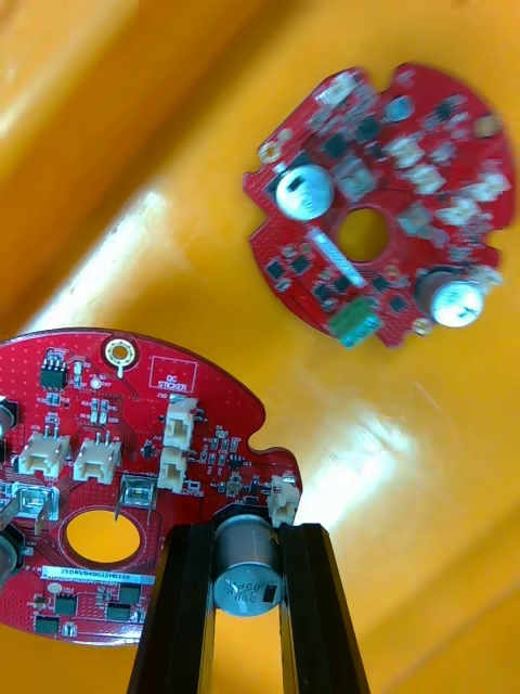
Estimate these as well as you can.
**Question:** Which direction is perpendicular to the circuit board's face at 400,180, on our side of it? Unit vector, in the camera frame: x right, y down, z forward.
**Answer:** x=-0.03, y=0.42, z=-0.90

